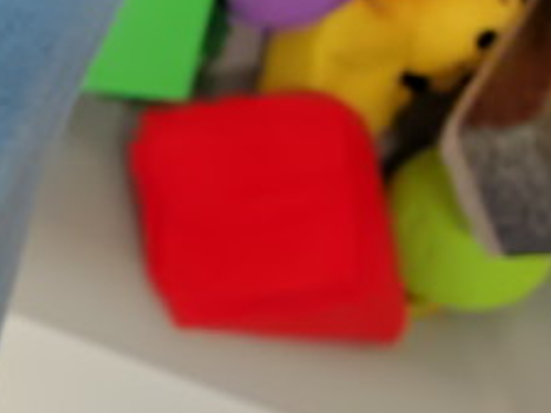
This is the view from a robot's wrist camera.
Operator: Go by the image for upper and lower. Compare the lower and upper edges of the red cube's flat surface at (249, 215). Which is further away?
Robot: upper
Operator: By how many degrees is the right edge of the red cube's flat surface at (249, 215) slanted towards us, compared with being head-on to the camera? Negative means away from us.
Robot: 5
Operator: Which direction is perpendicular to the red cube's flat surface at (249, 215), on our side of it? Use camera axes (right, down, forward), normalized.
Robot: [-0.07, -0.22, -0.97]
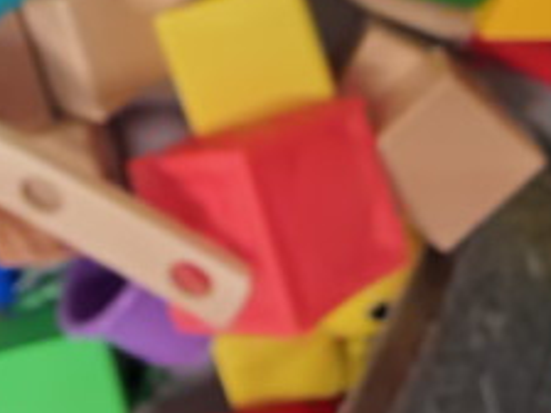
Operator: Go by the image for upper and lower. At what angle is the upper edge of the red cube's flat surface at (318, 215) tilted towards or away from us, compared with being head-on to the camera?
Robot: 3° away
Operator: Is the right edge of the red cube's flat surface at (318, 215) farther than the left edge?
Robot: yes
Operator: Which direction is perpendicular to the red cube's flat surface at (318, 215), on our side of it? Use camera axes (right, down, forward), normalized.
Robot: [0.69, -0.04, -0.72]
